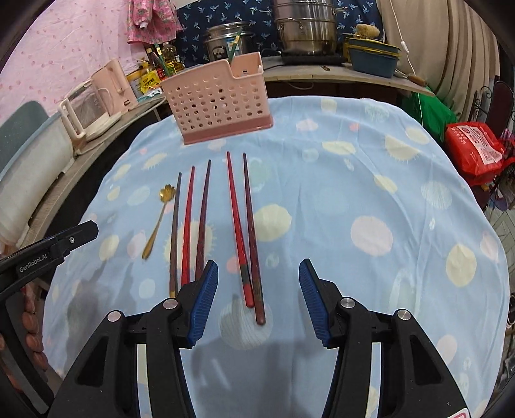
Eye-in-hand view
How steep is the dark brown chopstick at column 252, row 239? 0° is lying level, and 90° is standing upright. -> 1°
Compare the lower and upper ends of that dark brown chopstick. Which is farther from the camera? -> The upper end
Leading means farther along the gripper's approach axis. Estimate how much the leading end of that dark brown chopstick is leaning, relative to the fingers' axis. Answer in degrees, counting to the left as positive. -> 7
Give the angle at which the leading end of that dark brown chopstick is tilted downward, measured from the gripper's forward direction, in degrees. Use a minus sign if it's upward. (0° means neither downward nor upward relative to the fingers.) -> -35
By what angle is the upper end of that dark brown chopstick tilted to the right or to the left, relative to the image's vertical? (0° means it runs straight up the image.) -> To the left by 6°
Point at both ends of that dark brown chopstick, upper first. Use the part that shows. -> column 244, row 153 and column 261, row 325
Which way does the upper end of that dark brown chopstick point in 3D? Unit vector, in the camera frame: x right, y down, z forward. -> [-0.09, -0.73, 0.67]
